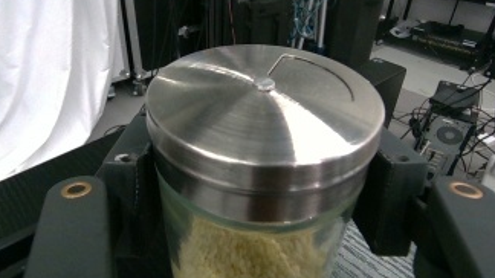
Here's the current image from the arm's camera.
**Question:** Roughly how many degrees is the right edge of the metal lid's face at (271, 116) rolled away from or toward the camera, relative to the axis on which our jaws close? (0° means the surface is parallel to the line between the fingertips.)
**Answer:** 0 degrees.

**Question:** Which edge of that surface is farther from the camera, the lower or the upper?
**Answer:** Upper.

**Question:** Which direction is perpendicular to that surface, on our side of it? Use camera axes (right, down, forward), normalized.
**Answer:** [0.07, -0.77, -0.64]

